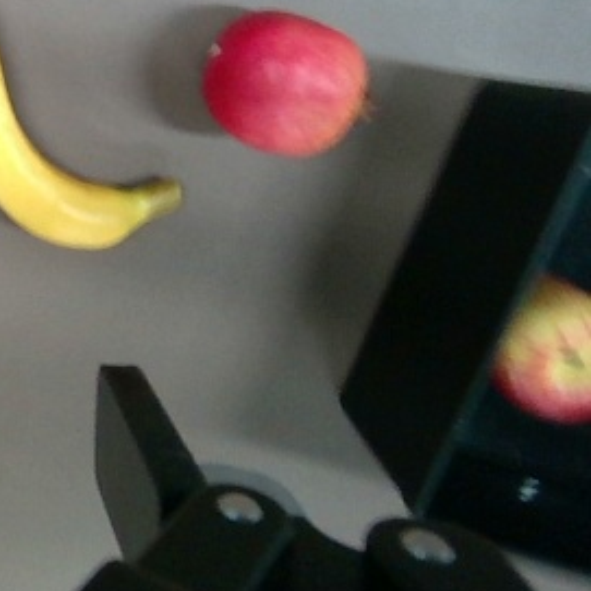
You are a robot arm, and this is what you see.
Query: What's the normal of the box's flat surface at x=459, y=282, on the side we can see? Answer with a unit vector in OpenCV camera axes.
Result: (-0.86, -0.26, -0.44)
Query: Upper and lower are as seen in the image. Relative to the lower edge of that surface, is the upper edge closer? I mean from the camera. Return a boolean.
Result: False
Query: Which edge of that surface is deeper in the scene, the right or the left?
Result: Left
